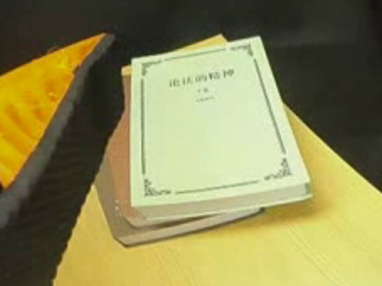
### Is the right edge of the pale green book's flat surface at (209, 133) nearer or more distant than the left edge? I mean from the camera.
nearer

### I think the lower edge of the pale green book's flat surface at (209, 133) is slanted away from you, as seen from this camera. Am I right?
nope

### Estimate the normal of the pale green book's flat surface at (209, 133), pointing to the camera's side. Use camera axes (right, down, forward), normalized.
(-0.25, -0.53, -0.81)

